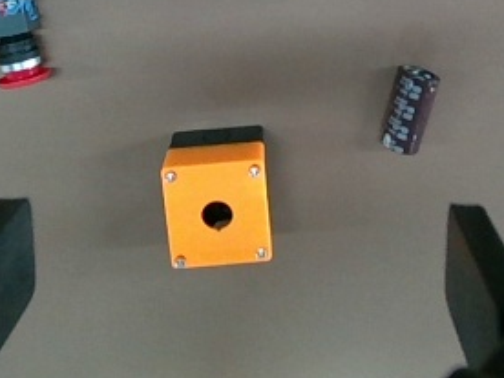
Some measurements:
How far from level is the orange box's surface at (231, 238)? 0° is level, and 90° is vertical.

1 deg

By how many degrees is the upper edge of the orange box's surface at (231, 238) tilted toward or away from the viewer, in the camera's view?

Toward by 31 deg

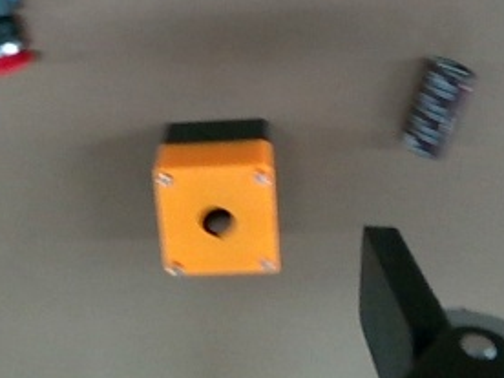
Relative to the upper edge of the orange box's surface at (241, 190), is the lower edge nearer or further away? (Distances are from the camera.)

Further away

